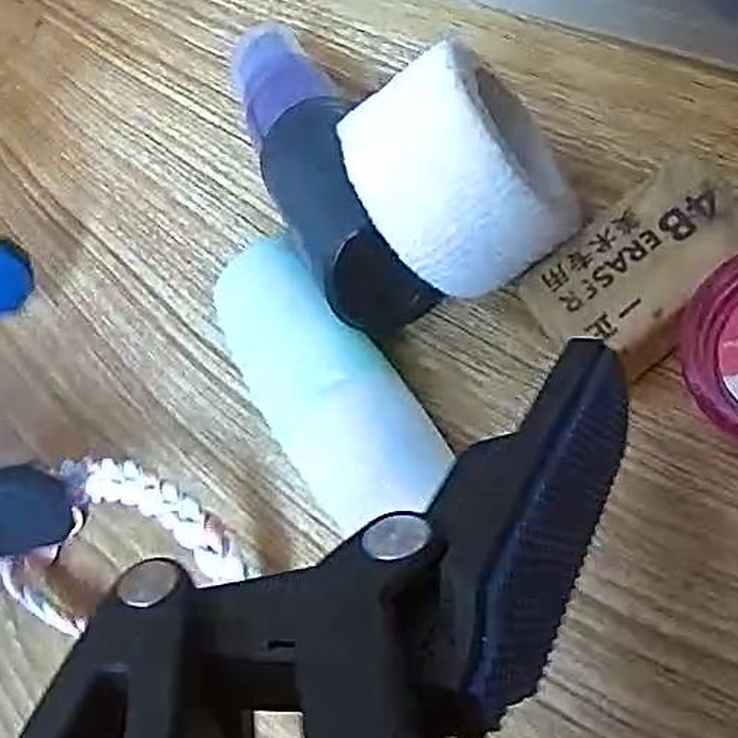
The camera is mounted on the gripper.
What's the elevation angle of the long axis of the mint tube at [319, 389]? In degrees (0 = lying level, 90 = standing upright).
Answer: 0 degrees
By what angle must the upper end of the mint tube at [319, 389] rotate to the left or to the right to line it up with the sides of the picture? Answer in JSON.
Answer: {"turn": "right", "degrees": 32}
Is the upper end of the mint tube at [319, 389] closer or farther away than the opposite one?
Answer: farther away
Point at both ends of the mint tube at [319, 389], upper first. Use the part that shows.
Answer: [239, 250] and [408, 522]
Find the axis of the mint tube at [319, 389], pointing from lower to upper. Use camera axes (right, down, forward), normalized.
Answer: (-0.45, -0.64, 0.62)
